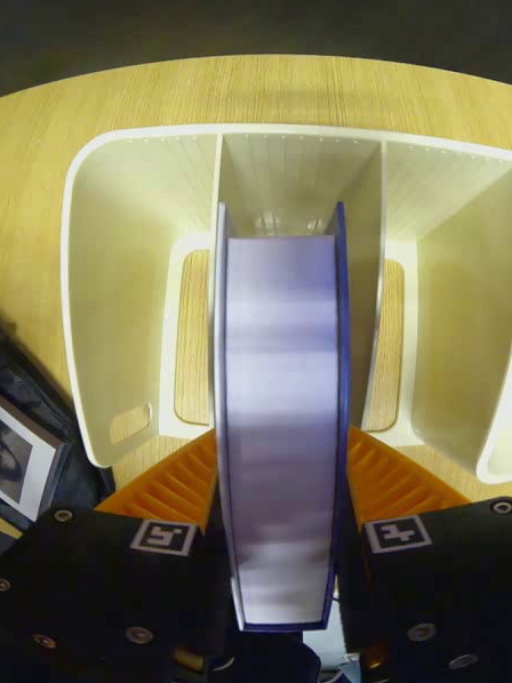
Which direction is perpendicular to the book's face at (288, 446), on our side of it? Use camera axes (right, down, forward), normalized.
x=-0.05, y=-0.07, z=-1.00

